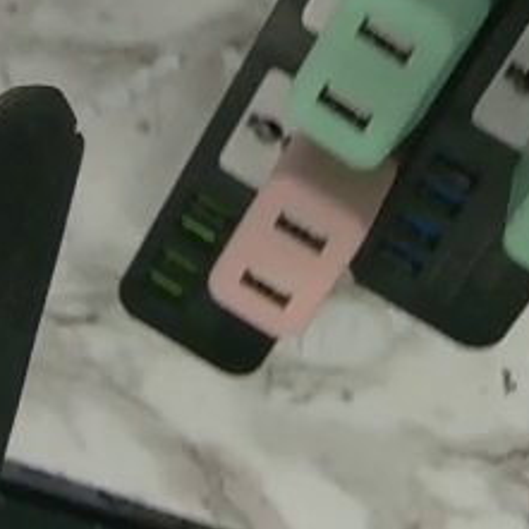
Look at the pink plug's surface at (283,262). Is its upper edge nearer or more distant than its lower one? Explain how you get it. Normal (right, down, forward): x=-0.30, y=0.48, z=-0.82
Result: nearer
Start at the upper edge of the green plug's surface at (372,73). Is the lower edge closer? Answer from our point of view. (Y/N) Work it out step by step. Normal (right, down, forward): x=-0.33, y=0.45, z=-0.83
Result: N
